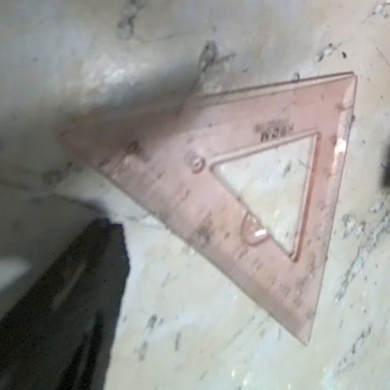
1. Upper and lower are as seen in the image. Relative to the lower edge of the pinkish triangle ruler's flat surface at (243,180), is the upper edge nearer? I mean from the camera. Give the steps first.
Normal (right, down, forward): [0.51, 0.51, -0.69]
Result: yes
